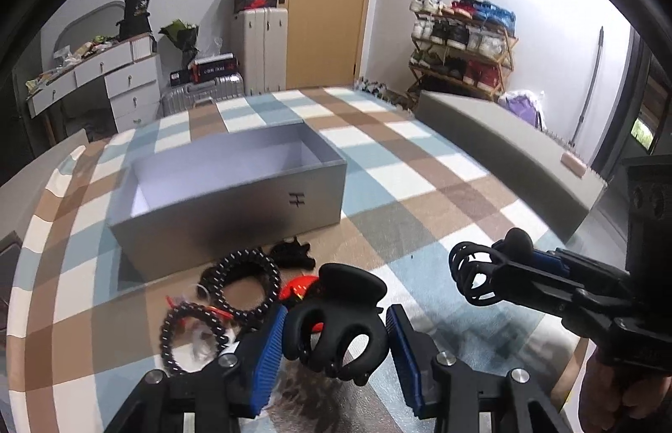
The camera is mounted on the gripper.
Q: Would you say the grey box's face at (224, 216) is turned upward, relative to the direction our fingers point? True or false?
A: false
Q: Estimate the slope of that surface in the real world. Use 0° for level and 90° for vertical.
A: 89°
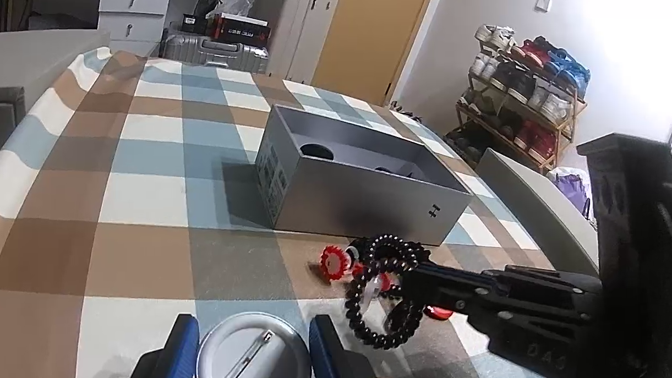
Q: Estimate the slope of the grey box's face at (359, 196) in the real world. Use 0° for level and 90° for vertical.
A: 89°
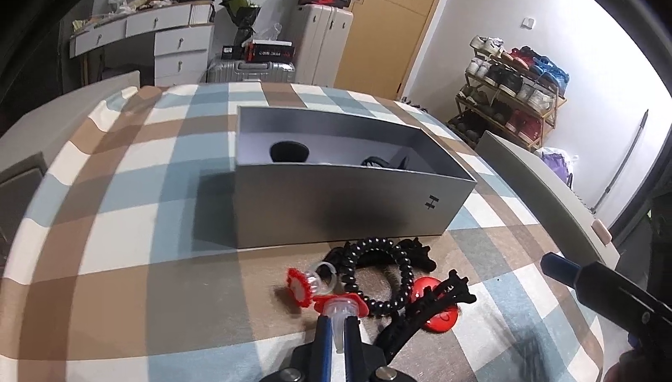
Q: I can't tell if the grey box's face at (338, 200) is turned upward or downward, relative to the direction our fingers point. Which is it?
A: downward
